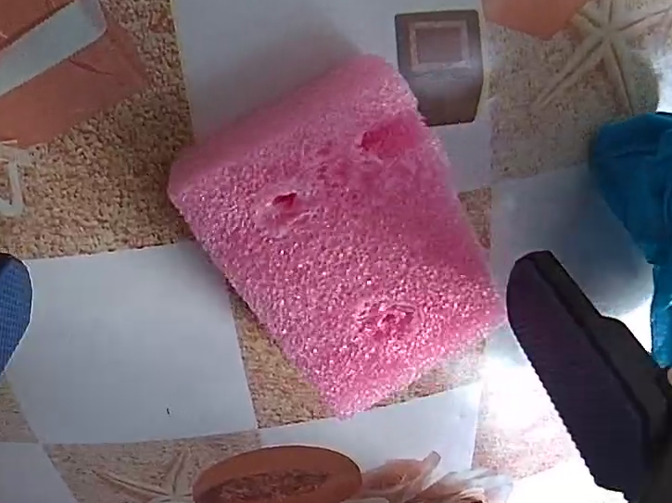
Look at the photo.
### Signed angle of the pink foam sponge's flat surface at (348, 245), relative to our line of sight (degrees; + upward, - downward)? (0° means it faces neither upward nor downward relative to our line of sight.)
-27

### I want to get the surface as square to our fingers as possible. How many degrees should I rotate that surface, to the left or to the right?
Turn it left by 4°

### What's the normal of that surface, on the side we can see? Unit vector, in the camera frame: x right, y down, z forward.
(0.19, 0.46, -0.87)

